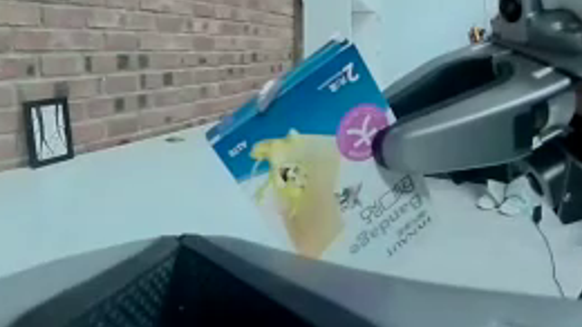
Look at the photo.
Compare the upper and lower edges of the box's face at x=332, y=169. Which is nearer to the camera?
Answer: the upper edge
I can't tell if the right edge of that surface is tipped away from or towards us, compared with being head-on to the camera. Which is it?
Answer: away from us
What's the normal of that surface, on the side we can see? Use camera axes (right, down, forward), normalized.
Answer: [0.34, 0.31, -0.89]
